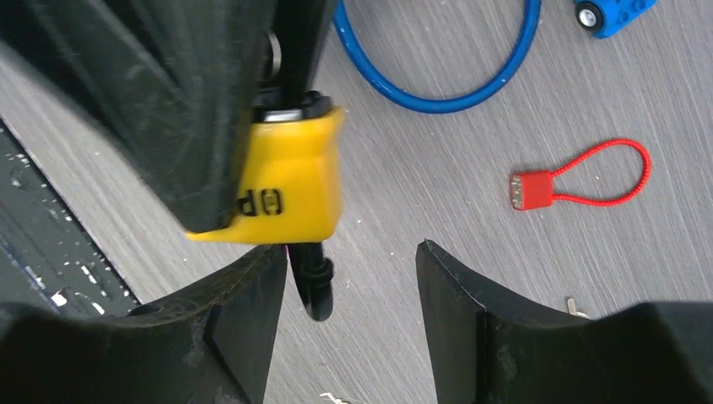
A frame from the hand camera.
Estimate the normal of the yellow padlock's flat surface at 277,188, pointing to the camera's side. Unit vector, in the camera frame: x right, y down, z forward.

(0.00, 0.44, -0.90)

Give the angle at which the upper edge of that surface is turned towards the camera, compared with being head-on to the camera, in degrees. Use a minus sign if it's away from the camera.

24

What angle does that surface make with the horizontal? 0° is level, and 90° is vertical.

15°

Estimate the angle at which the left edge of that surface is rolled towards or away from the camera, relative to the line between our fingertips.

0°

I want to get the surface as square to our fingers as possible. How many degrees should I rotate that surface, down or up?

turn it 24° down

